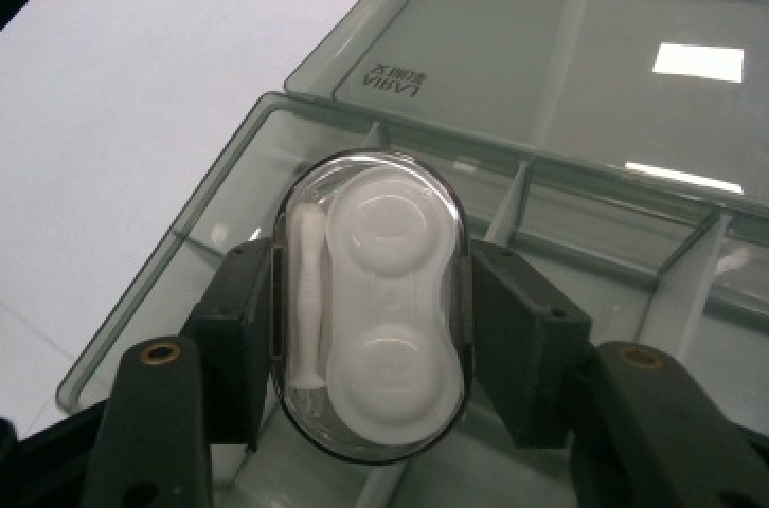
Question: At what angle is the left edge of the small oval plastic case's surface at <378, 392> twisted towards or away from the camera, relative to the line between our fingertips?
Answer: 1° away.

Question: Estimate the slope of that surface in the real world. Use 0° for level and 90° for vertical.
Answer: 21°.

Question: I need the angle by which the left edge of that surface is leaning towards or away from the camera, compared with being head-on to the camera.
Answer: 6° towards.

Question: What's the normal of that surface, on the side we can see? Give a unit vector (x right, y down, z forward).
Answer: (0.11, -0.19, -0.98)

